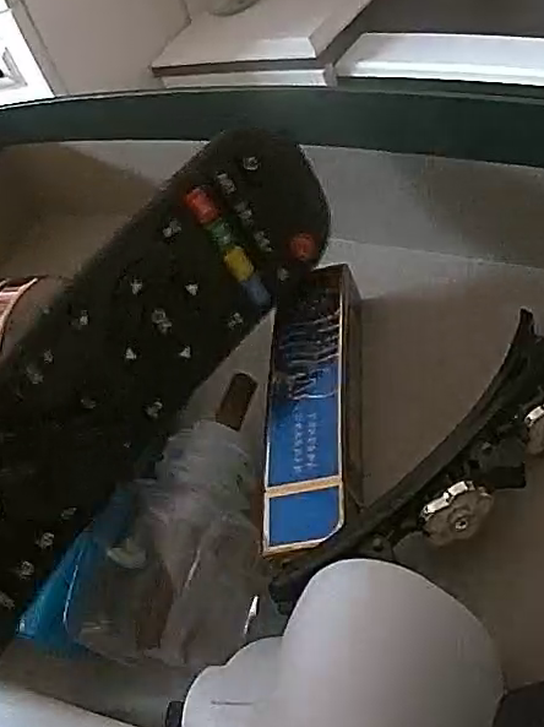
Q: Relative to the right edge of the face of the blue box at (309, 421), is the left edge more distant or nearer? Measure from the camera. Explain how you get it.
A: Normal (right, down, forward): (-0.34, -0.59, -0.74)
Result: More distant.
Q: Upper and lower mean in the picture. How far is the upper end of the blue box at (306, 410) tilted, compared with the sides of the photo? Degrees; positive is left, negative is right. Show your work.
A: Ends: upper (322, 262); lower (298, 559)
Result: -5
